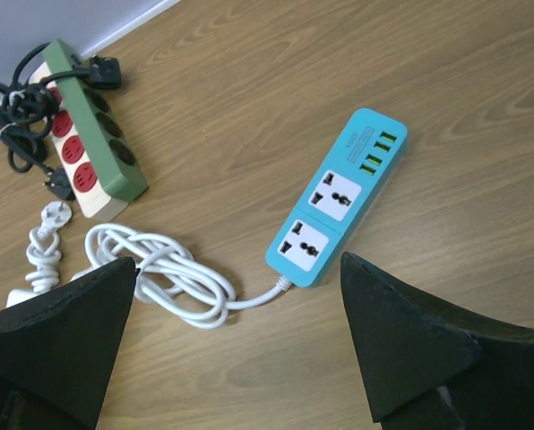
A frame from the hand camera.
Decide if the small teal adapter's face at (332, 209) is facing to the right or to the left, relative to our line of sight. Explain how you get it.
Normal (right, down, forward): (-0.33, -0.20, -0.92)
Result: To the left
